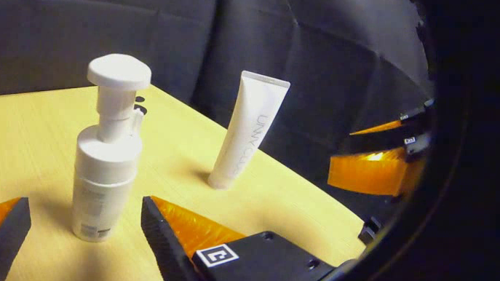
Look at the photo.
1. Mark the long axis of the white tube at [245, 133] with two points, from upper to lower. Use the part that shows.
[265, 74] and [217, 189]
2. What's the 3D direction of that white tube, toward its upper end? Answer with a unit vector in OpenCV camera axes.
x=0.34, y=-0.82, z=-0.46
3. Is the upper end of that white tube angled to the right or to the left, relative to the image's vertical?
To the right.
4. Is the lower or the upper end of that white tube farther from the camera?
The lower end.
